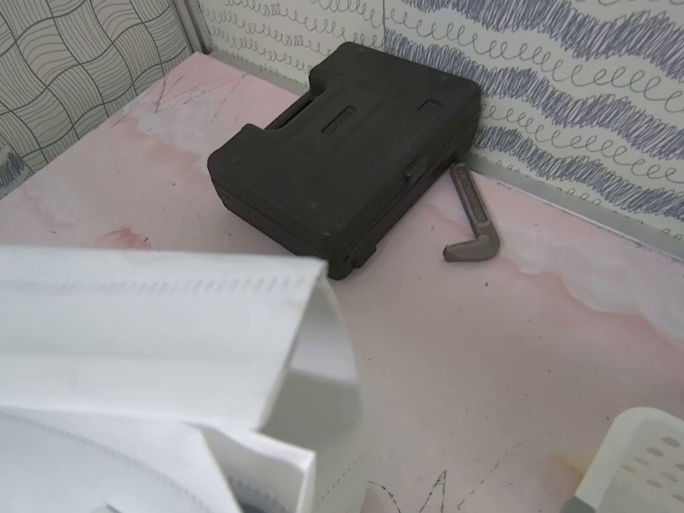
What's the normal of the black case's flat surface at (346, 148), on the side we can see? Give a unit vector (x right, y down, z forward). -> [-0.13, -0.65, -0.75]
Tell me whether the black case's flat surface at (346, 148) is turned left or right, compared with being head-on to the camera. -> Left.
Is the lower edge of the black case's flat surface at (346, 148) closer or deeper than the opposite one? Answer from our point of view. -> Closer.
